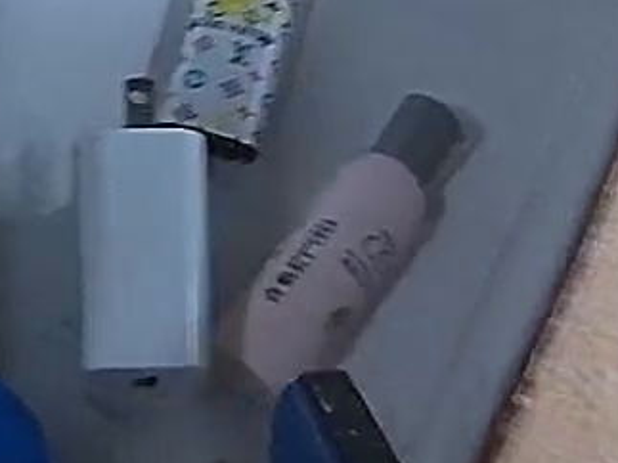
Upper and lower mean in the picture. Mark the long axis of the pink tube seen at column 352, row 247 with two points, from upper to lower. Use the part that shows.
column 451, row 107 and column 249, row 384
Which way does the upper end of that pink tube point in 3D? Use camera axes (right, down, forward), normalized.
(0.53, -0.68, 0.50)
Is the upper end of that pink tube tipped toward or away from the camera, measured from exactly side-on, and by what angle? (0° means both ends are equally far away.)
32 degrees away from the camera
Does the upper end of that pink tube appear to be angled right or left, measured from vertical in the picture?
right
